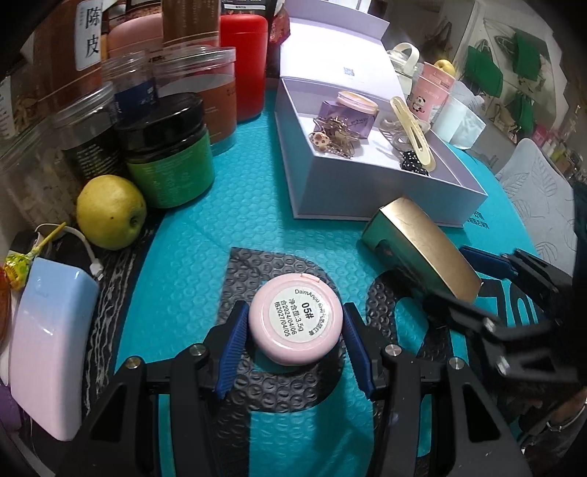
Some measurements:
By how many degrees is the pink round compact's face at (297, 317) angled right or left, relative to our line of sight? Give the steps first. Normal (right, down, forward): (0.01, -0.63, -0.78)
Result: right by 2 degrees
